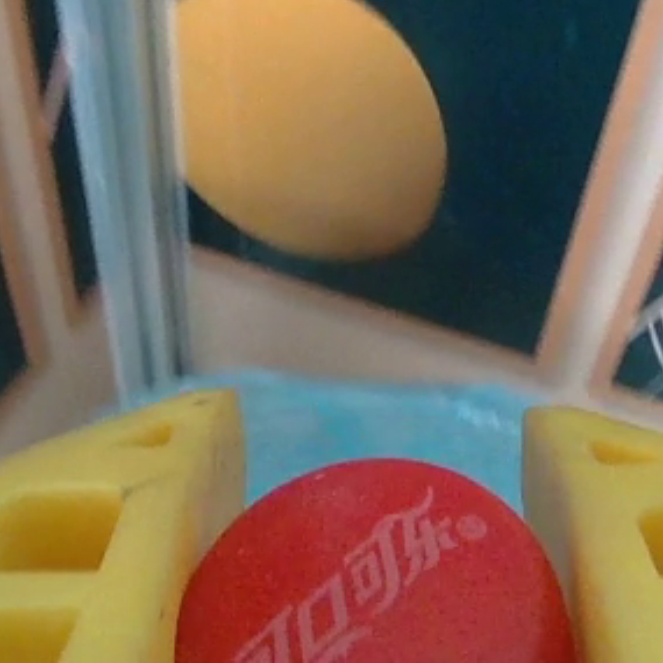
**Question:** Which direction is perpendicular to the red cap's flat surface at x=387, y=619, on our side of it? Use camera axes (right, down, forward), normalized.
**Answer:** [-0.04, -0.72, -0.69]

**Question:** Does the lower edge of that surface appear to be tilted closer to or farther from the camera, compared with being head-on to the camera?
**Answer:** closer

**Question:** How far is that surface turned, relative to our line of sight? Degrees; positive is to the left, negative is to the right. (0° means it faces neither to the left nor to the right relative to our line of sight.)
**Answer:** 1

